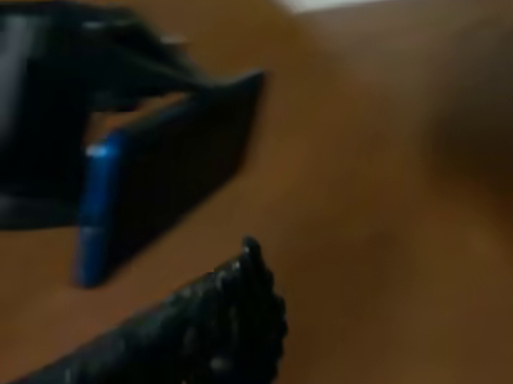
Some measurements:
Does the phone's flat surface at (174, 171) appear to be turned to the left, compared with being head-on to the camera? No
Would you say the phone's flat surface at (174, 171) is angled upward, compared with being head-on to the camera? No
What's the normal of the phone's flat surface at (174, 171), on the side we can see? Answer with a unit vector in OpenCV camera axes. (0.92, 0.25, -0.31)
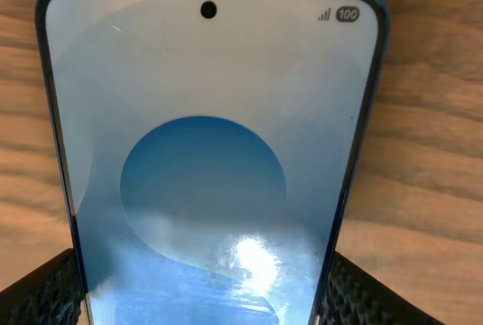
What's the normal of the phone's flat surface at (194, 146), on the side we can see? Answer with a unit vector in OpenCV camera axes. (0.08, 0.38, -0.92)
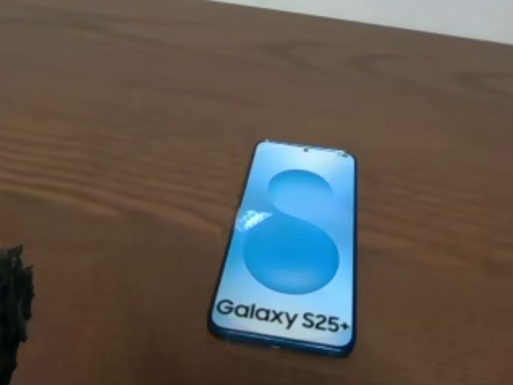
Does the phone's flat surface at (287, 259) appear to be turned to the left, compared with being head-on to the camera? No
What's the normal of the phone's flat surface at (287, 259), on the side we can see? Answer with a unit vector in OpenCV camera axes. (0.08, -0.73, -0.68)
